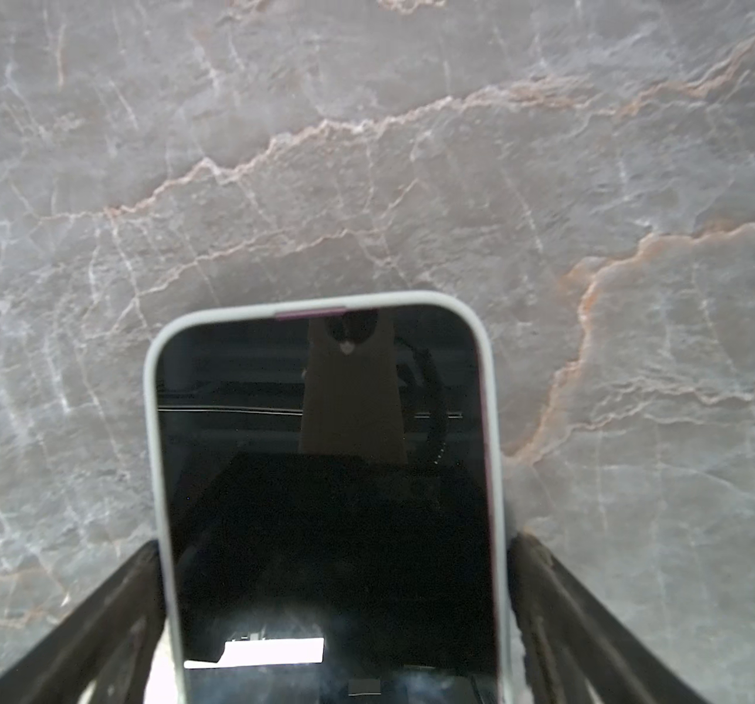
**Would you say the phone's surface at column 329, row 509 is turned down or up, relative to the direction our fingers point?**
up

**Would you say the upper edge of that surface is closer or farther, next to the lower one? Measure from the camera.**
closer

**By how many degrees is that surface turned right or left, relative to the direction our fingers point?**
3° left

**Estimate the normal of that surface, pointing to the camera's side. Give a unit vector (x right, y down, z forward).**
(0.07, 0.08, -0.99)

